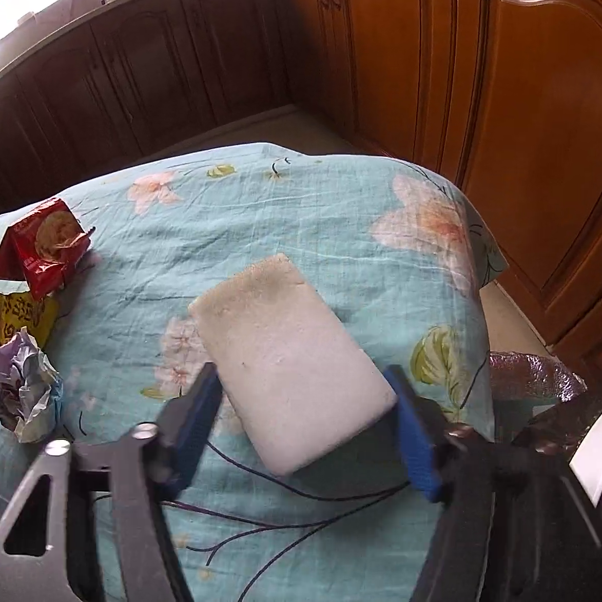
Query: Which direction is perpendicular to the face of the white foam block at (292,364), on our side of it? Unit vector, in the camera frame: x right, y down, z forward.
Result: [-0.12, -0.49, -0.86]
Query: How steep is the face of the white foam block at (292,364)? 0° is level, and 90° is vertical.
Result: 3 degrees.
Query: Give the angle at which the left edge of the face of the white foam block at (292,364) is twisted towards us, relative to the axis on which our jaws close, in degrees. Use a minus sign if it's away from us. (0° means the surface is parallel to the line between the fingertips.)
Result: -7
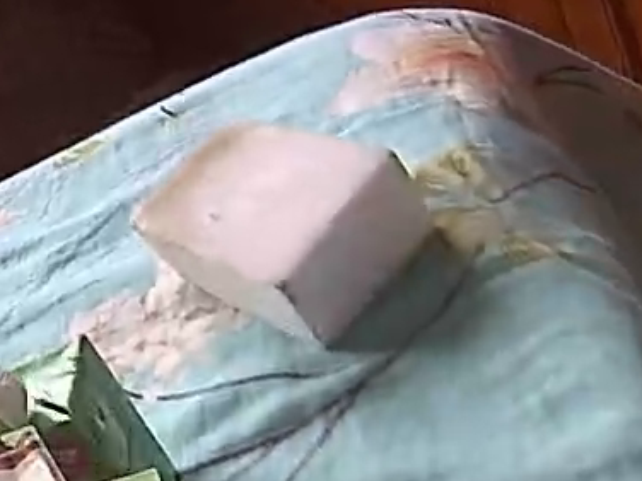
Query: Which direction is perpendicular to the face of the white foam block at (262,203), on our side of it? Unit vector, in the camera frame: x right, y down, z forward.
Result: [-0.49, -0.63, -0.60]
